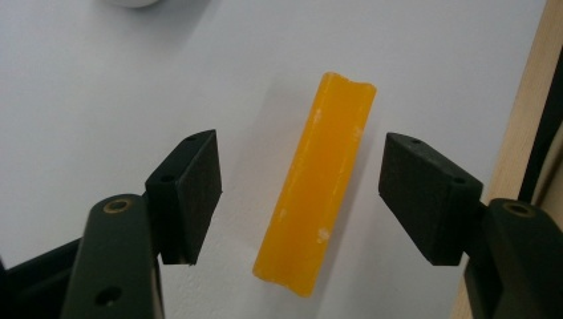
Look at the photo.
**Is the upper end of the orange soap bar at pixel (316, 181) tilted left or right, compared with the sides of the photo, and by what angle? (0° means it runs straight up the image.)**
19 degrees right

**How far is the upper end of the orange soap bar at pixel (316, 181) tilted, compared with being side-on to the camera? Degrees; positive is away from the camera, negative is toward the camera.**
12

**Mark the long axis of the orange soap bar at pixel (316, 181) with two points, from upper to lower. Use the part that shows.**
(351, 78) and (280, 287)

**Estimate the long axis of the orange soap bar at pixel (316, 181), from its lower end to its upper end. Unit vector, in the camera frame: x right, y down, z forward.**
x=0.34, y=-0.91, z=0.22

